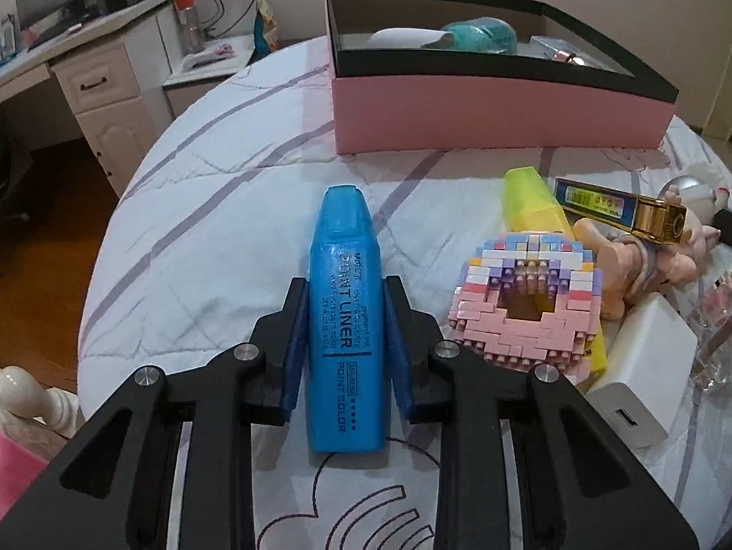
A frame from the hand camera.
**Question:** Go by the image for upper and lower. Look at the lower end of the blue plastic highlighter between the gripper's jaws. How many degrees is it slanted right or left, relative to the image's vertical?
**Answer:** right by 1 degree

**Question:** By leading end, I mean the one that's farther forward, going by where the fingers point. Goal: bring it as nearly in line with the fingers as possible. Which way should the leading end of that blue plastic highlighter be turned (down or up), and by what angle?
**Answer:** turn it down by 36 degrees

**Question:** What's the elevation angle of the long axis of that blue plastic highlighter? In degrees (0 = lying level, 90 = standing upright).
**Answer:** 6 degrees

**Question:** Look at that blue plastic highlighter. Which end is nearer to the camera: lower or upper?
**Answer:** lower

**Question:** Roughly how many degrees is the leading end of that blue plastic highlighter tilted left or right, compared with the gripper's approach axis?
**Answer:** left by 1 degree

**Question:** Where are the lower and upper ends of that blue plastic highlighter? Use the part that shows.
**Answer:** x=350, y=453 and x=344, y=185

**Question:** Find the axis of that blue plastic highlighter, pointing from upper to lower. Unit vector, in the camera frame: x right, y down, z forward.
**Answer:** x=0.05, y=0.90, z=-0.44

